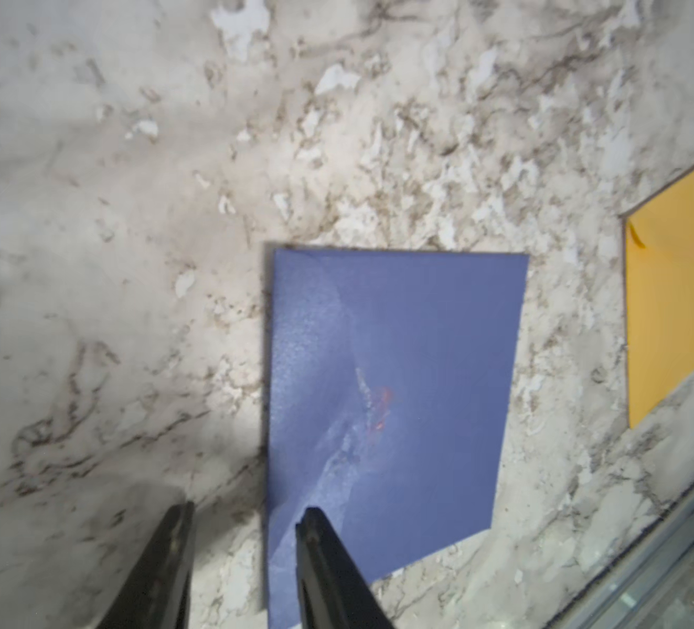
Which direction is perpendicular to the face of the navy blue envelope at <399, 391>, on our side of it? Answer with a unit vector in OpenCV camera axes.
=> (0.62, 0.15, -0.77)
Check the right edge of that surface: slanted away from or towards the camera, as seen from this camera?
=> away from the camera
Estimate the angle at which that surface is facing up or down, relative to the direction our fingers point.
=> up by 17 degrees
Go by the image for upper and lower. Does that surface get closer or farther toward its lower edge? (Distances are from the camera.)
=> farther
